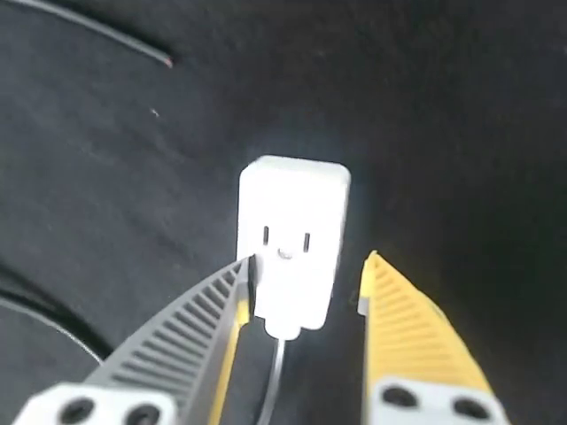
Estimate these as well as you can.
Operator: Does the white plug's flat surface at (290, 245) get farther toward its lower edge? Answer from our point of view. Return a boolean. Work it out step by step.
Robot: Normal (right, down, forward): [-0.16, 0.30, -0.94]
Result: true
